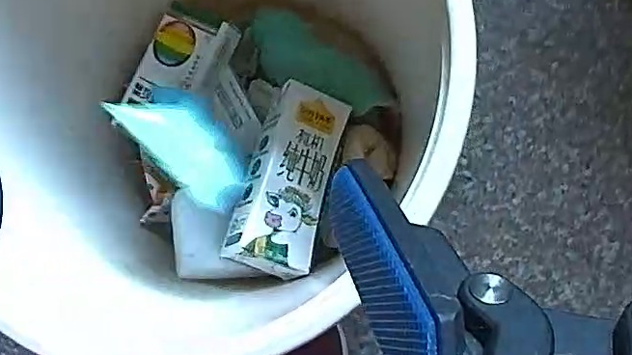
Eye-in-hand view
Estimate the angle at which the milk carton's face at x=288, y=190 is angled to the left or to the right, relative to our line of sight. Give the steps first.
Normal (right, down, forward): [0.40, -0.31, -0.86]
Result: 23° right
